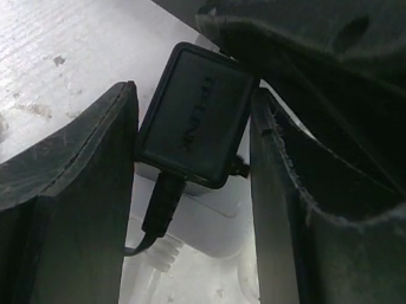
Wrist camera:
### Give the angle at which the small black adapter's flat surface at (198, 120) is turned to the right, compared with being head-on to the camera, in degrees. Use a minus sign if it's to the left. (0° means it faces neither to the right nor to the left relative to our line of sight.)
7

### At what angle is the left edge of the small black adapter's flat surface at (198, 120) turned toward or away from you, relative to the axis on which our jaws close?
Toward by 9 degrees.

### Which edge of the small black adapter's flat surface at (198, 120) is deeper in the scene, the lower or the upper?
Upper.

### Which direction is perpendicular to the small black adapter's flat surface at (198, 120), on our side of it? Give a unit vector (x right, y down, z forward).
(0.14, -0.09, -0.99)

